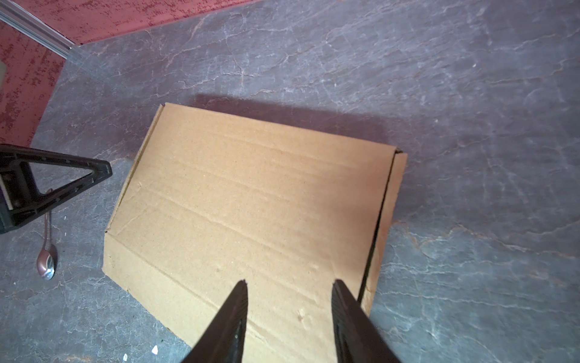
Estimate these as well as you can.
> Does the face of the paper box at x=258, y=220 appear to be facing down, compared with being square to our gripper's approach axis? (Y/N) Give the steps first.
Normal (right, down, forward): [-0.29, -0.24, -0.92]
Fingers: [-0.01, -0.46, 0.89]
Result: N
